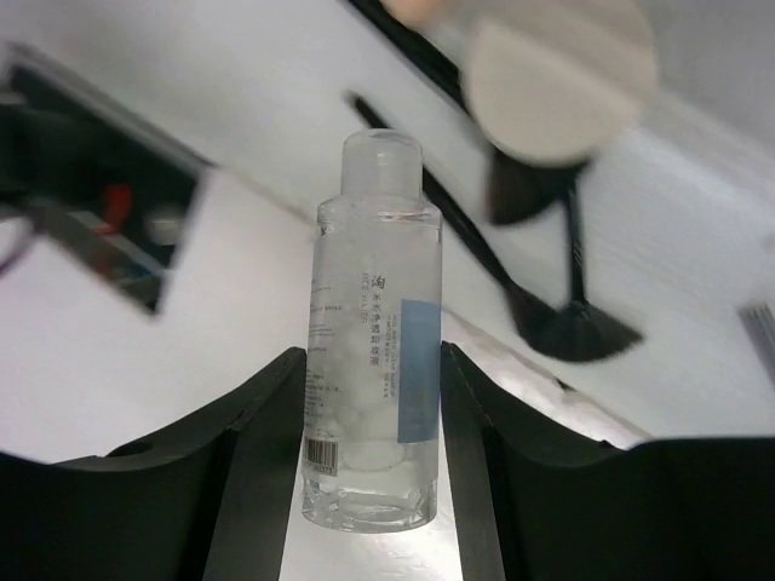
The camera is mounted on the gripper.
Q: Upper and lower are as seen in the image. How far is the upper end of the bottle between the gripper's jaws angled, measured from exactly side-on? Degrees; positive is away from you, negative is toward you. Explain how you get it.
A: Ends: upper [379, 130]; lower [367, 532]
Axis, lower to upper (right, down, forward): (0.02, -0.99, 0.16)
Result: 6
